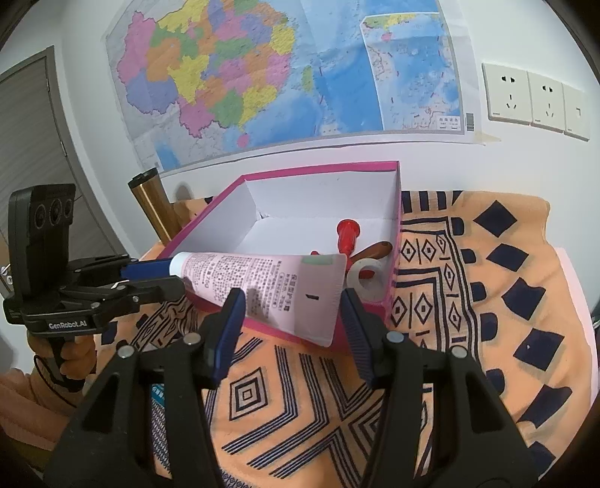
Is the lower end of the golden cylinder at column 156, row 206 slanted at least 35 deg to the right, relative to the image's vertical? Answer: no
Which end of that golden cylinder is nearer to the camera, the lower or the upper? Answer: the upper end
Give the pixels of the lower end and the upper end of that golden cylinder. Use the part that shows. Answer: column 174, row 239 and column 141, row 173
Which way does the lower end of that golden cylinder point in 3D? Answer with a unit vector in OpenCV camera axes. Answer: (0.17, 0.76, 0.62)
